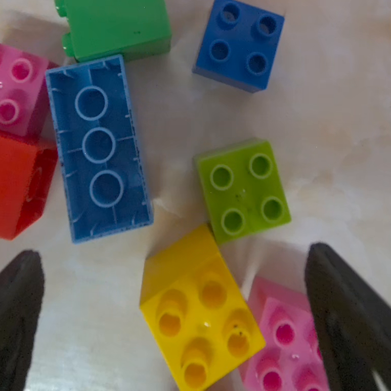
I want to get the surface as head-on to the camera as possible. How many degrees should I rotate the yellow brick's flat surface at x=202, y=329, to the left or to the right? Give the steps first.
Normal (right, down, forward): x=0.08, y=0.24, z=-0.97
Result: turn it to the left by 6 degrees

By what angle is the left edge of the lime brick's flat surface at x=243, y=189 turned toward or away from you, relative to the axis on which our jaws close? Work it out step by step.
Normal (right, down, forward): x=0.09, y=0.21, z=-0.97
Line between the fingertips: x=1.00, y=0.00, z=0.06
Result: toward me by 2 degrees

